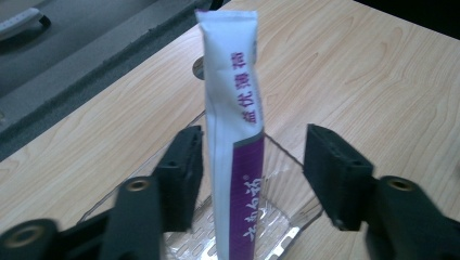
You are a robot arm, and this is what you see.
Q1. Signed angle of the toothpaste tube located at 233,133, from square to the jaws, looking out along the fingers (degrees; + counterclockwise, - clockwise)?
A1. 3

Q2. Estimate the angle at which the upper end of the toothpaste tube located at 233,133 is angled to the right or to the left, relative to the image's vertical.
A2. 3 degrees left

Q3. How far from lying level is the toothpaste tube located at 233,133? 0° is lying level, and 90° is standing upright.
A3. 52 degrees

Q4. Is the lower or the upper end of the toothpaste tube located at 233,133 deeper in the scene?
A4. Lower

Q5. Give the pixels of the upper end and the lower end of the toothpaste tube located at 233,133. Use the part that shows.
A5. 226,9 and 240,259

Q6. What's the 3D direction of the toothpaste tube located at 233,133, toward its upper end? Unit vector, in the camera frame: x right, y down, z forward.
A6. (-0.06, -0.92, -0.38)

